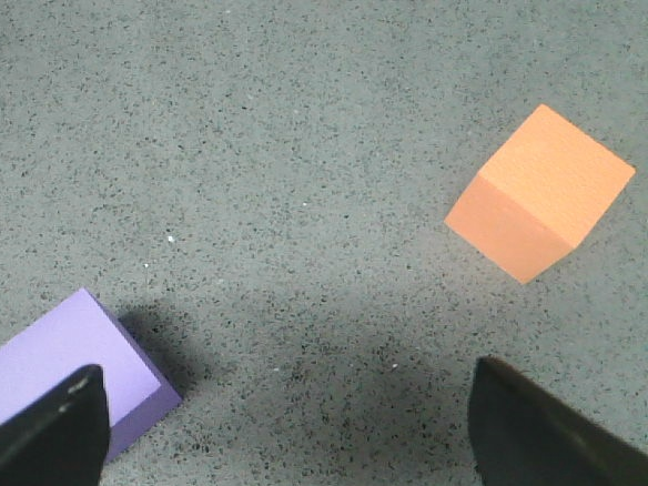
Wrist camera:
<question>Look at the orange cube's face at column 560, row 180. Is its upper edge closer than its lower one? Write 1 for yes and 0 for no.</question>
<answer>0</answer>
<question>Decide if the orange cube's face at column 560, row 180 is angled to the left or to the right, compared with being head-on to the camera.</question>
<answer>Right</answer>
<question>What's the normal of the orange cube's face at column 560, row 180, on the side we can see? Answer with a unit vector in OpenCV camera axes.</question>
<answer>(0.09, -0.37, -0.92)</answer>
